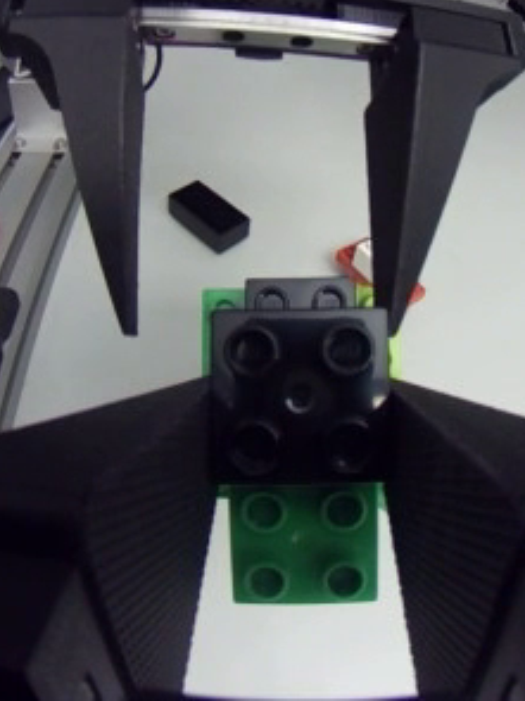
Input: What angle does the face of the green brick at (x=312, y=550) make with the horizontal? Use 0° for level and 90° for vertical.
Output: 35 degrees
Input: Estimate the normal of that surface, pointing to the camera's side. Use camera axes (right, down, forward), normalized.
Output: (-0.04, -0.02, -1.00)
